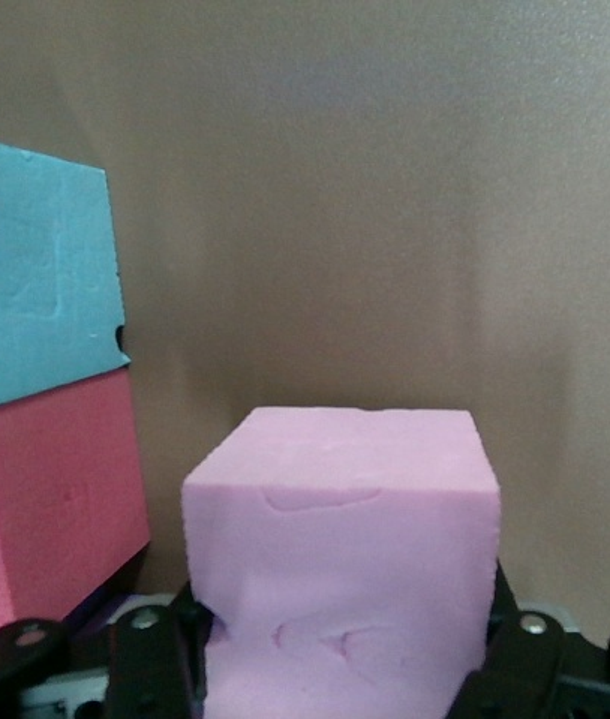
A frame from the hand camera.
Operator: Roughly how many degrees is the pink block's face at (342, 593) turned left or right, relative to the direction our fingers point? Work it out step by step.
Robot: Normal (right, down, forward): [-0.20, 0.21, -0.96]
Fingers: [0.15, -0.08, 0.99]
Result: 4° left
